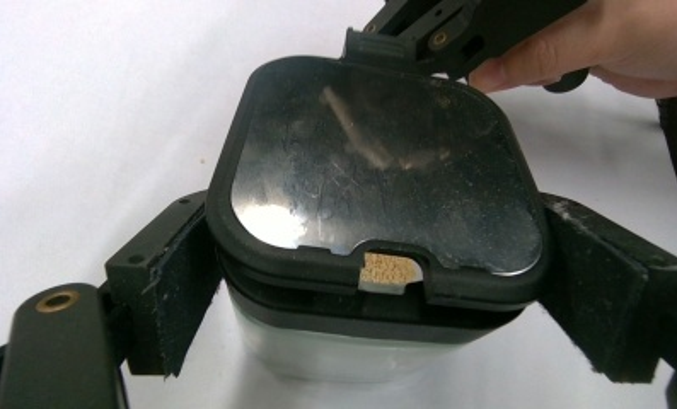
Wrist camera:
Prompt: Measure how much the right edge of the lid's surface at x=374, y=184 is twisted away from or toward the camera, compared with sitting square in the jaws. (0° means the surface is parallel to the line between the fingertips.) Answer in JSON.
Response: {"direction": "away", "degrees": 7}

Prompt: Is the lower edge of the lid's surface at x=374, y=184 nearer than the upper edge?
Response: yes

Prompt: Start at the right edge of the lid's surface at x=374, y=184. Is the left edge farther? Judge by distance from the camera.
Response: no

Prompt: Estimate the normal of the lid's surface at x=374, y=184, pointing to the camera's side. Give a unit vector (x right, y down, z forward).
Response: [0.13, -0.54, -0.83]

